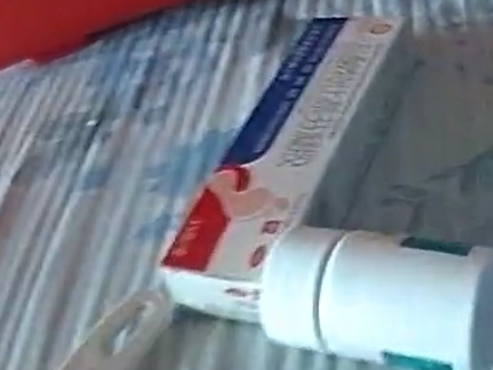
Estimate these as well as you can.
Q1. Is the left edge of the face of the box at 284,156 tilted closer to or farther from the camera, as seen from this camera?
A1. Farther from the camera.

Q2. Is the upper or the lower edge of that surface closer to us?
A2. The lower edge.

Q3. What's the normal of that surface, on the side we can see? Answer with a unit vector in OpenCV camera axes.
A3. x=-0.32, y=-0.70, z=-0.64

